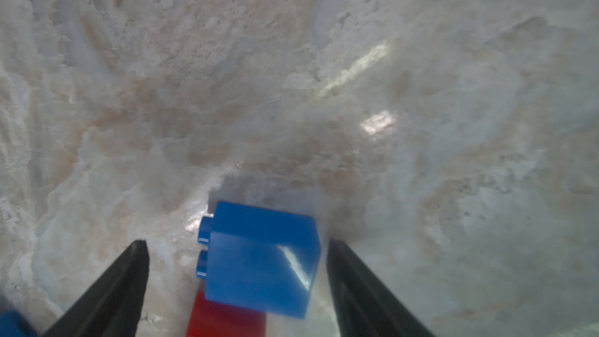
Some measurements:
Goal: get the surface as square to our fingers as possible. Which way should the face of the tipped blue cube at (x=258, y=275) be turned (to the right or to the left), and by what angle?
turn it 7° right
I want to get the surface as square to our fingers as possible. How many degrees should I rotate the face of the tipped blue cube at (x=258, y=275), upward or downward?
turn it 13° down
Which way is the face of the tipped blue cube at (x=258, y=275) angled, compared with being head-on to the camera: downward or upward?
down
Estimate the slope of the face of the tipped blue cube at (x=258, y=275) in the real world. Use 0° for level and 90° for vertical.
4°
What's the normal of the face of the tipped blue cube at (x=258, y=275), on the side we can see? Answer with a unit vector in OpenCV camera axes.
[0.11, 0.44, -0.89]
